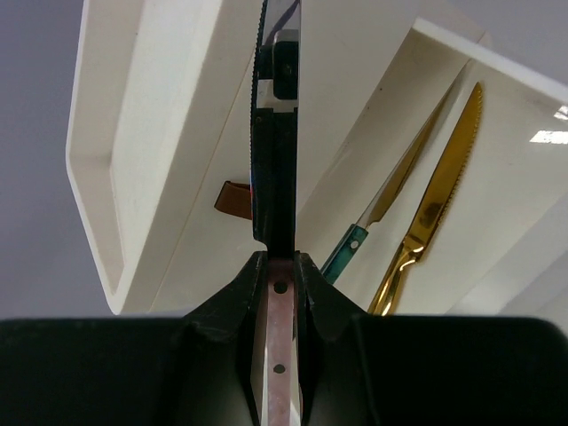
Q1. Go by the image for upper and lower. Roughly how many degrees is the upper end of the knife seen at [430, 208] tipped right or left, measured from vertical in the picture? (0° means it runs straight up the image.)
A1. right by 25 degrees

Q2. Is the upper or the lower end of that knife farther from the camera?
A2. lower

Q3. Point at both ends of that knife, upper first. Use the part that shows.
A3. [487, 85] and [379, 317]

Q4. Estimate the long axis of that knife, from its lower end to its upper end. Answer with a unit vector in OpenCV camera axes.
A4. [0.30, -0.91, -0.30]

